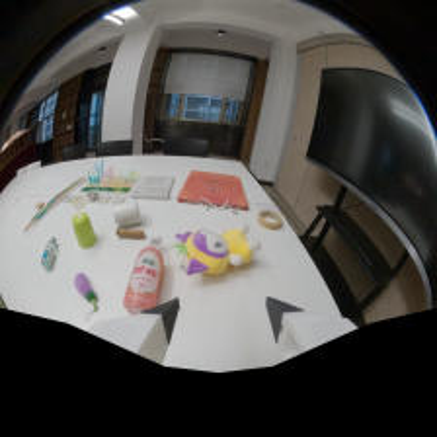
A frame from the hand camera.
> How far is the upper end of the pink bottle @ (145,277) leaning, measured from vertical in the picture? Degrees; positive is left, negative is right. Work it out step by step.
Ends: upper (157,240); lower (136,314)
Result: -16
